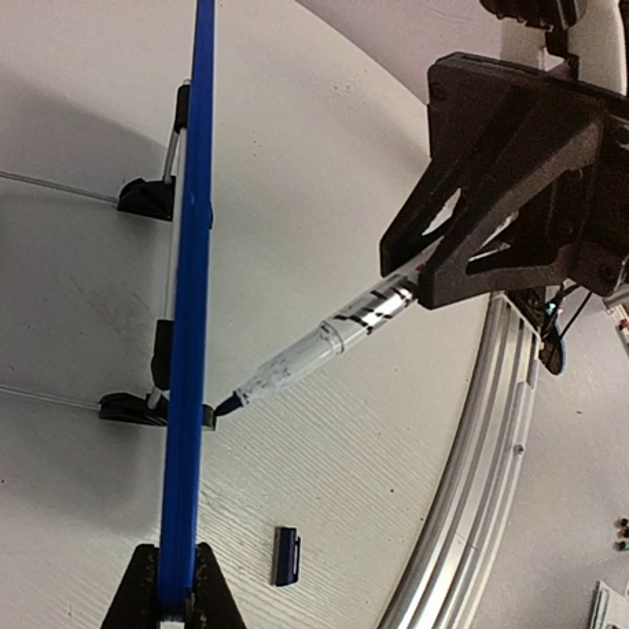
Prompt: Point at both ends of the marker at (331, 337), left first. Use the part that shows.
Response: (214, 414) and (445, 256)

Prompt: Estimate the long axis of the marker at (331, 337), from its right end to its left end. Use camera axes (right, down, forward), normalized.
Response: x=-0.79, y=0.51, z=-0.35

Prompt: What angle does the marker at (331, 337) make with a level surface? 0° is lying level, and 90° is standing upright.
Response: 20°

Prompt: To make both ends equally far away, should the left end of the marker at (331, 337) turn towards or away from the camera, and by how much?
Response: Turn it 23° away from the camera

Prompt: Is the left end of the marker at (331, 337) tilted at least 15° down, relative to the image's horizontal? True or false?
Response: True

